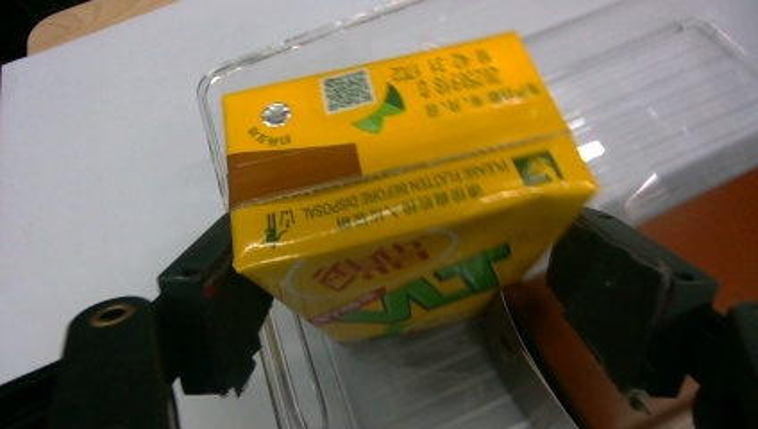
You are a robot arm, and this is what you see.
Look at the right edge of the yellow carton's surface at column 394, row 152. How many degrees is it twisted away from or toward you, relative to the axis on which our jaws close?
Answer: toward me by 5°
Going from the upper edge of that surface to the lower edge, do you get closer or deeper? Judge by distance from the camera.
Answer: closer
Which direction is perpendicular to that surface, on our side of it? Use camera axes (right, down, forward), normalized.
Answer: x=-0.08, y=-0.38, z=-0.92
